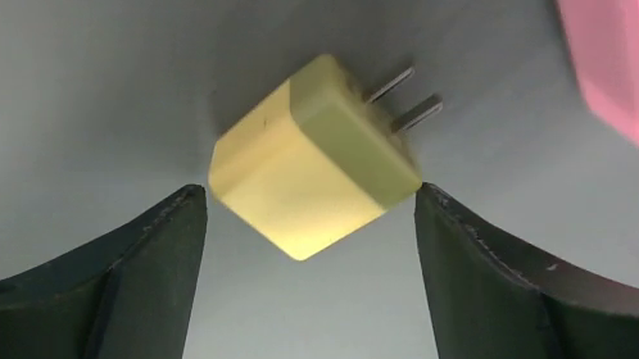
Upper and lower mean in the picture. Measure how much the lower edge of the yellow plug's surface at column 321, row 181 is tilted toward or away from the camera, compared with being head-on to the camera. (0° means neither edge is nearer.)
Away by 37 degrees.
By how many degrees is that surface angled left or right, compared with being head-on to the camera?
Right by 4 degrees.
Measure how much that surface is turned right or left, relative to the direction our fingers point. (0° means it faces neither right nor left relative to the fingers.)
Right by 3 degrees.
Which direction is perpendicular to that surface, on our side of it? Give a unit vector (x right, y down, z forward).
x=0.06, y=0.60, z=-0.80
